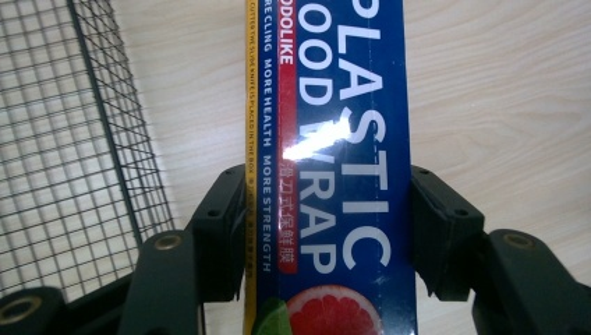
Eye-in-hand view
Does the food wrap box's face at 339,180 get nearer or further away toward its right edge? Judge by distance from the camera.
further away
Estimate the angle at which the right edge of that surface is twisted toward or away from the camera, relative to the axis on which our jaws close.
away by 9°
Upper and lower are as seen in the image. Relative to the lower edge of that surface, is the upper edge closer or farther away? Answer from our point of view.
farther away
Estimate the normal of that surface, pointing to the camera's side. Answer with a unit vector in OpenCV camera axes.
x=0.16, y=-0.18, z=-0.97
